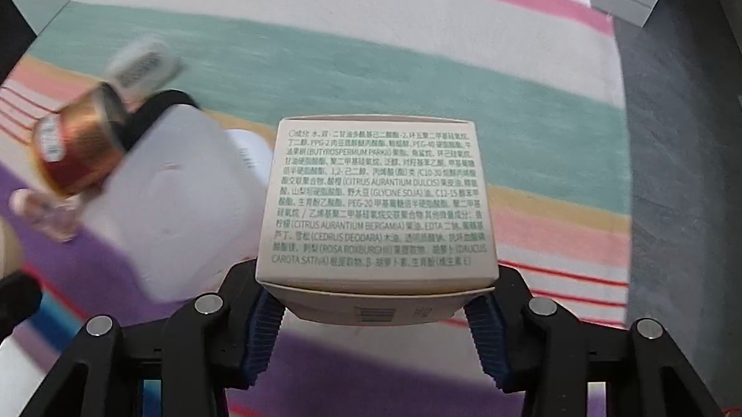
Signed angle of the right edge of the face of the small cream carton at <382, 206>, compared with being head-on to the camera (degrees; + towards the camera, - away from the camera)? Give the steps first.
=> Normal (right, down, forward): x=0.03, y=-0.35, z=-0.93
Result: -4
